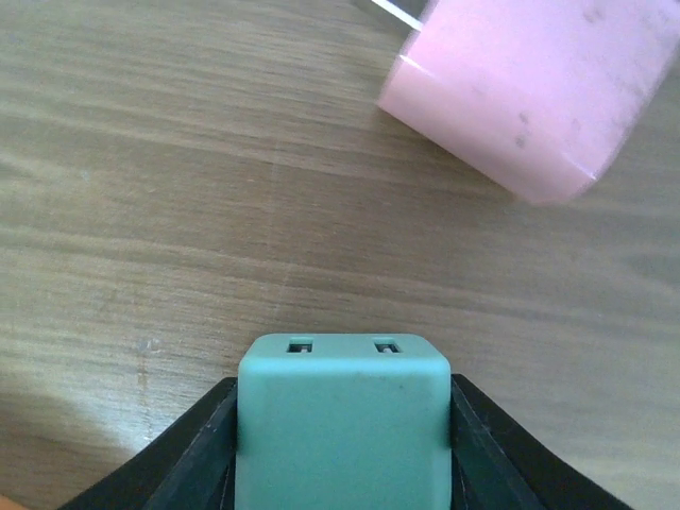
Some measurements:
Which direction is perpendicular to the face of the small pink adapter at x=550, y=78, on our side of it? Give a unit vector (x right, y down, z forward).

x=0.03, y=0.08, z=-1.00

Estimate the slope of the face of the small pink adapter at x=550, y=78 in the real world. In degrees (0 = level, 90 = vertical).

2°

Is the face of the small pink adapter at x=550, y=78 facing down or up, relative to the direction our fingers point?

up

